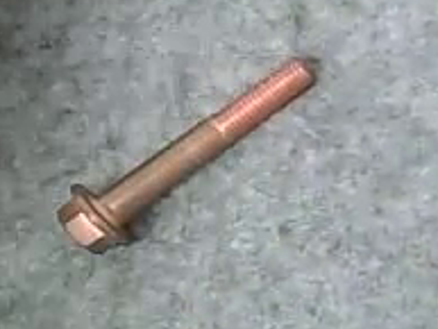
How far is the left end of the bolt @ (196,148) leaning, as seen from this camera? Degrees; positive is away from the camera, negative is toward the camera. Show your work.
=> Ends: left (72,238); right (310,65)
Axis, right to left (right, down, forward): x=-0.77, y=0.63, z=0.07
Result: 4
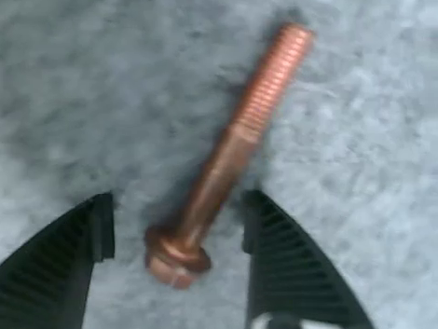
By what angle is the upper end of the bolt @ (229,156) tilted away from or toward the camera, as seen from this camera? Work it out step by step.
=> Ends: upper (301,26); lower (160,281)
Axis, lower to upper (right, down, forward): x=0.47, y=-0.86, z=-0.19
Result: 11 degrees toward.
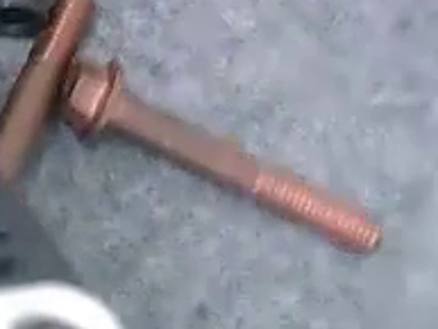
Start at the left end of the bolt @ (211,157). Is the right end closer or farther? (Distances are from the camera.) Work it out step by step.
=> Ends: right (379,242); left (63,82)
Axis, left to right (right, down, forward): x=0.83, y=0.40, z=0.39
Result: Farther.
